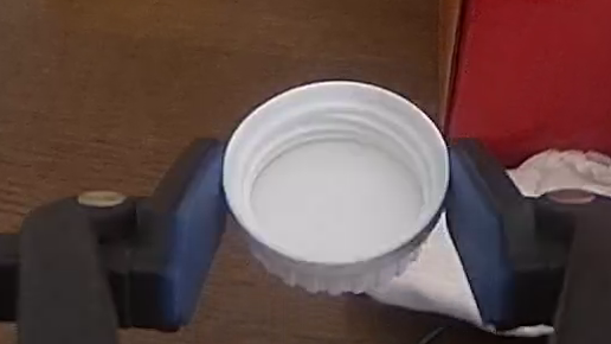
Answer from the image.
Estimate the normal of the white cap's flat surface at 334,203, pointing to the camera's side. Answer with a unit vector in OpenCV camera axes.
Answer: (-0.03, -0.61, -0.79)
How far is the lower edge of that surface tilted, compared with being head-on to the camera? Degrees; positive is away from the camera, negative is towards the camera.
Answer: -35
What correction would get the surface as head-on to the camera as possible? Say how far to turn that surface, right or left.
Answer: turn it right by 1 degree
